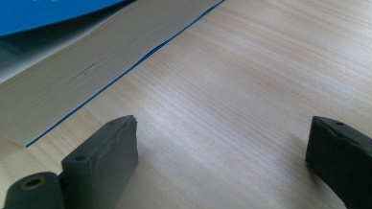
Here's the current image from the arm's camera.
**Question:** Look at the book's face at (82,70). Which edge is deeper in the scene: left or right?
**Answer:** Right.

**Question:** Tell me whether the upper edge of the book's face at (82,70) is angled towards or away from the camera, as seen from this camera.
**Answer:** Towards.

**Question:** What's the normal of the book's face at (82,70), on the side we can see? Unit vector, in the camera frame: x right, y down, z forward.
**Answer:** (0.71, 0.57, -0.42)

